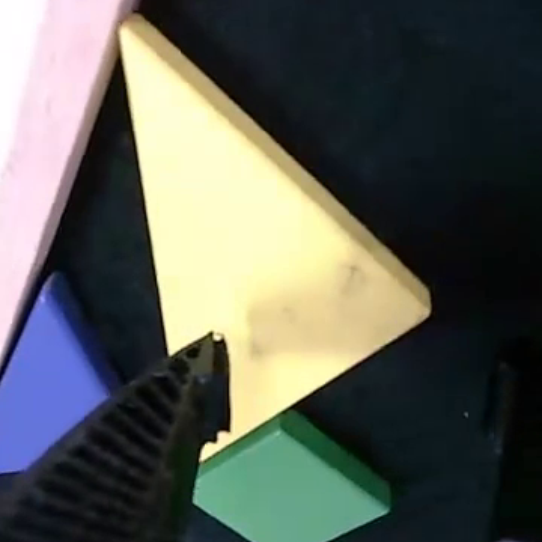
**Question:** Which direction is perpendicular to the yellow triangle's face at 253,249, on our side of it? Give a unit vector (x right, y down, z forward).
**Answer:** [-0.16, 0.57, -0.80]

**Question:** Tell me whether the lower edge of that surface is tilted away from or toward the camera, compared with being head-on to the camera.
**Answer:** away

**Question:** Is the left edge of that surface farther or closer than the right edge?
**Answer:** farther

